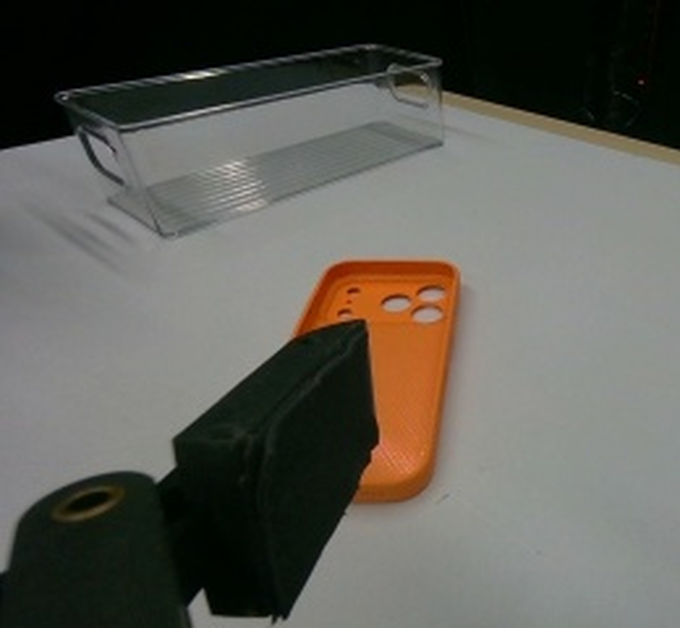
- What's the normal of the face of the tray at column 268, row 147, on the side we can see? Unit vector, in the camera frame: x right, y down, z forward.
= [0.61, 0.48, -0.63]
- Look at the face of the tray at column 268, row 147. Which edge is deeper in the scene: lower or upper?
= lower
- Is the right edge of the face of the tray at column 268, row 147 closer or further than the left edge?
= further
